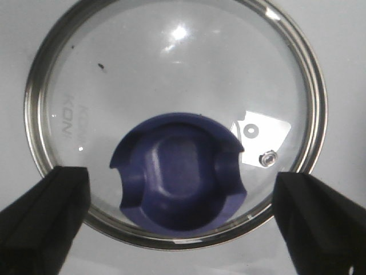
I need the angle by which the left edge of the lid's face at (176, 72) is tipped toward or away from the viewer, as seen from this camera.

toward by 1 deg

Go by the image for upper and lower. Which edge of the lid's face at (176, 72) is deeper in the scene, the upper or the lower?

lower

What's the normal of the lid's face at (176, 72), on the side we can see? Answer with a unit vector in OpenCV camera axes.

(0.04, 0.42, -0.91)

